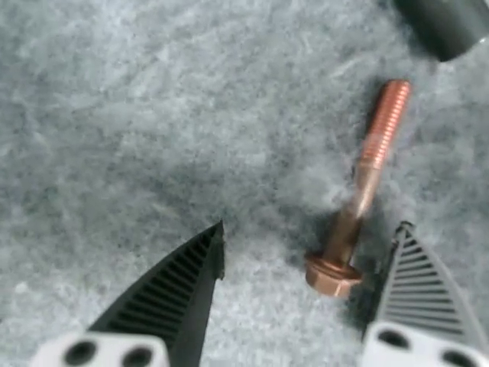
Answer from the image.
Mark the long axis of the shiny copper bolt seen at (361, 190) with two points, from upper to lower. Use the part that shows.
(401, 79) and (324, 295)

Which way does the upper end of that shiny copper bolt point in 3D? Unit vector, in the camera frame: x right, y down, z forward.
x=0.28, y=-0.95, z=-0.16

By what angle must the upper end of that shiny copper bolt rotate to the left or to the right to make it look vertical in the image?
Turn it 20° to the left

